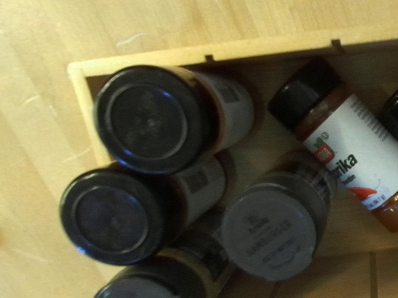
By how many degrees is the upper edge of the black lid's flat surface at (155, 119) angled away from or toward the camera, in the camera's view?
Toward the camera by 3 deg
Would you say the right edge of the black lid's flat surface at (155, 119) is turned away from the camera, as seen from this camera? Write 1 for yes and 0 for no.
0
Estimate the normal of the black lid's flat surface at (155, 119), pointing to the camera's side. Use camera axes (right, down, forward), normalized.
[-0.25, 0.10, -0.96]
